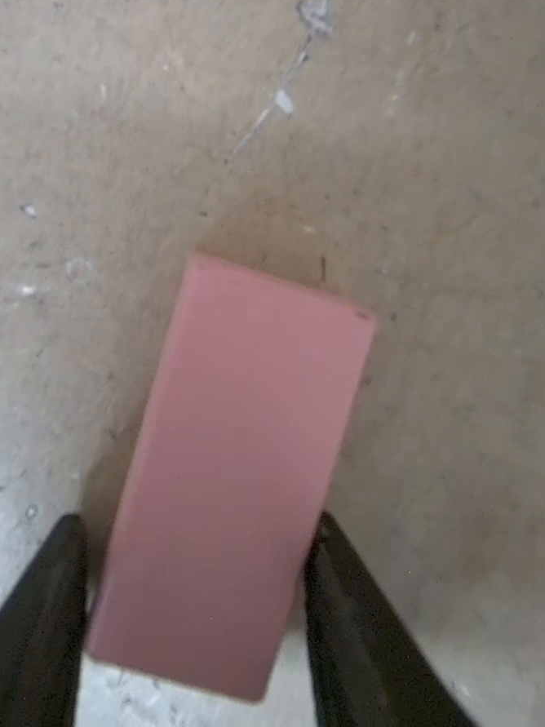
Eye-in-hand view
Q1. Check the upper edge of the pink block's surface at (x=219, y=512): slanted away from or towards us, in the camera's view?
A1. Towards us

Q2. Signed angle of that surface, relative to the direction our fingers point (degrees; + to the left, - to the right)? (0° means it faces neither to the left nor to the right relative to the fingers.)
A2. -2

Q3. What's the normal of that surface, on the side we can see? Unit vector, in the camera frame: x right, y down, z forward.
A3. [0.18, 0.28, -0.95]

